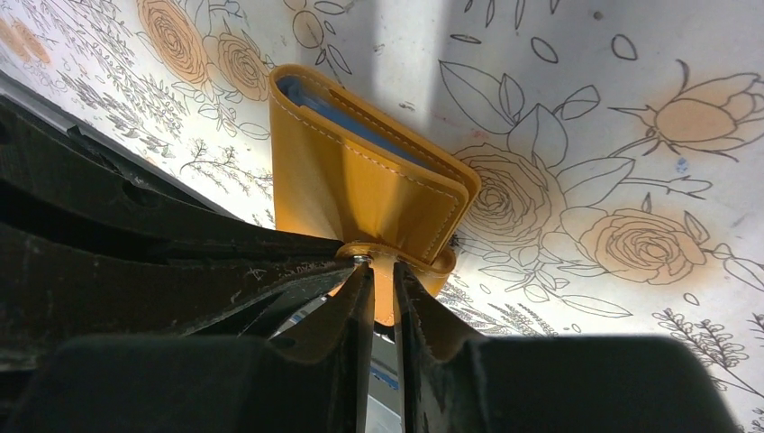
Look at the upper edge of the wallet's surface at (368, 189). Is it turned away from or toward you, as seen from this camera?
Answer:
Toward
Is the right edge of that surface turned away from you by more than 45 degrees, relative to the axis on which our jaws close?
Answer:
No
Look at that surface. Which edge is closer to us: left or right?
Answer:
Right
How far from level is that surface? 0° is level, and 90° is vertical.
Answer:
8 degrees
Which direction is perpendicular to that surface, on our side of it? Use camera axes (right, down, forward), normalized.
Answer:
x=-0.42, y=0.64, z=-0.64
